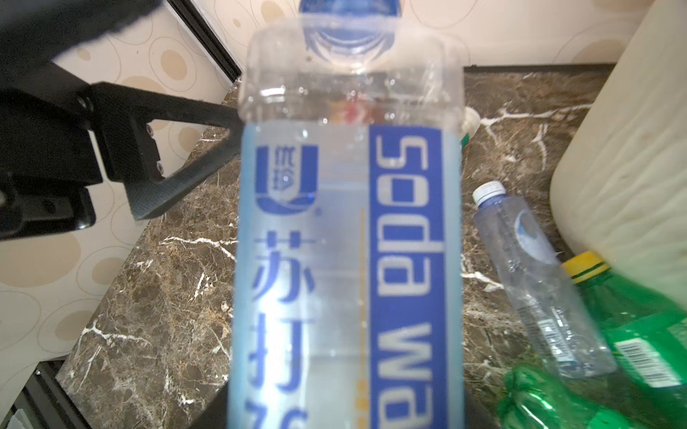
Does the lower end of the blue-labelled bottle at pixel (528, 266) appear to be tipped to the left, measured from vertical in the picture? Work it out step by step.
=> Ends: lower (584, 377); upper (486, 182)
Result: No
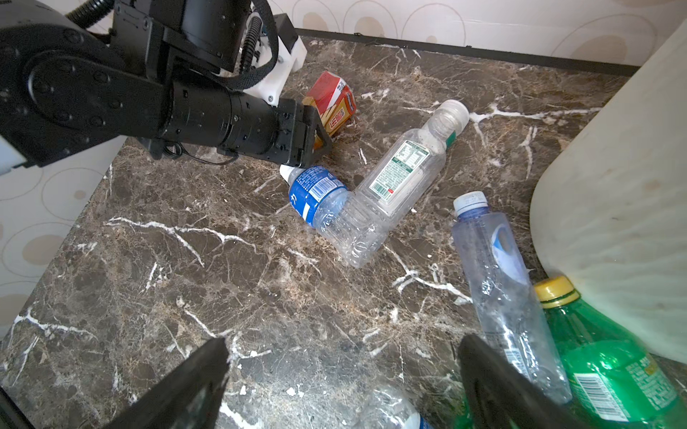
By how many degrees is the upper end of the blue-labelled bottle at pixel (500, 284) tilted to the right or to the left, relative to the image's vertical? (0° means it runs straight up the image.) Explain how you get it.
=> Ends: upper (464, 194); lower (548, 404)
Result: 22 deg left
